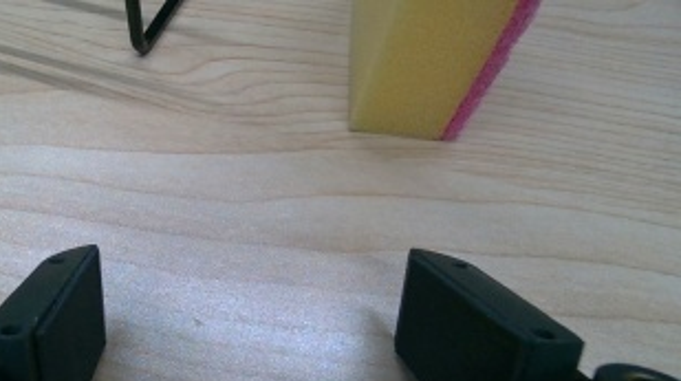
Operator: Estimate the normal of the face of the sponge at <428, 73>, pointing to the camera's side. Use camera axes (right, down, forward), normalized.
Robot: [0.00, 0.80, -0.60]
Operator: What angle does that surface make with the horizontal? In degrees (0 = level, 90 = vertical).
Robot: 89 degrees.
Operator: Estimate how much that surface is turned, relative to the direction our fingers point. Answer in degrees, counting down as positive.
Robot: 45
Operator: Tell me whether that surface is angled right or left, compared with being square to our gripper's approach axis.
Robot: Left.
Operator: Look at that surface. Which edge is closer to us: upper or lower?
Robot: Upper.
